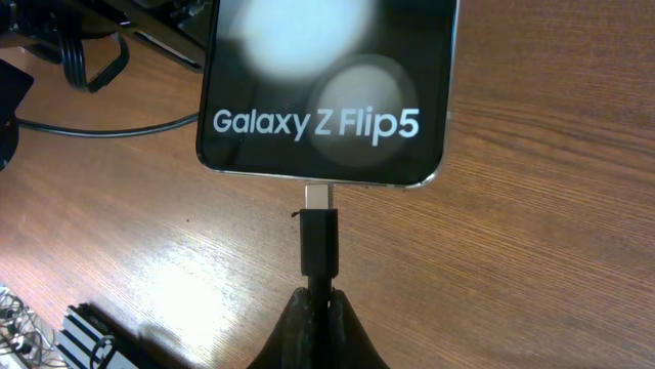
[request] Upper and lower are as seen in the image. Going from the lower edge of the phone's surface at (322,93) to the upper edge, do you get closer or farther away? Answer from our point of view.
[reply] Farther away.
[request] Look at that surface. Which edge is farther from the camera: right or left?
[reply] The left edge.
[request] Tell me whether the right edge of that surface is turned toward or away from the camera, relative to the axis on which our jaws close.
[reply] Toward the camera.
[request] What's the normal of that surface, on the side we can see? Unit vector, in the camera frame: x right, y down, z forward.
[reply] (-0.32, -0.09, -0.94)
